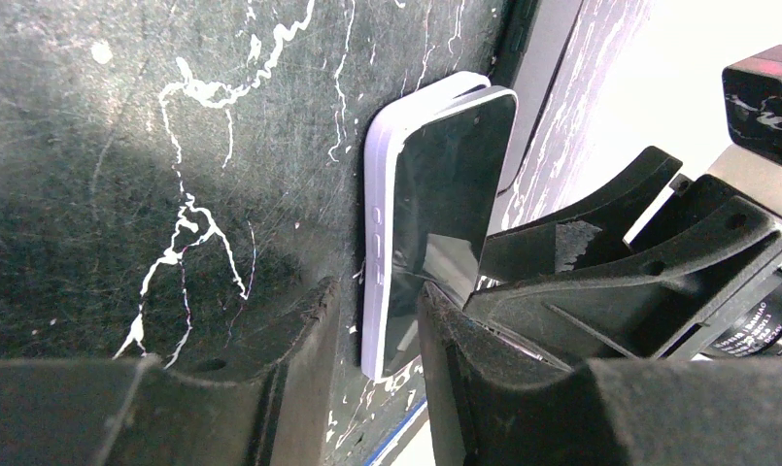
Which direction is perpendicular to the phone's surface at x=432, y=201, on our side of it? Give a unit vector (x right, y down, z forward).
(0.67, 0.46, -0.59)
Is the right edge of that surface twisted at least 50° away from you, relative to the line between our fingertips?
No
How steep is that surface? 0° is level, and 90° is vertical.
12°
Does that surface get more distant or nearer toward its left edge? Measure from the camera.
Nearer
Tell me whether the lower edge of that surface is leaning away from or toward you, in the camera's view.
Away
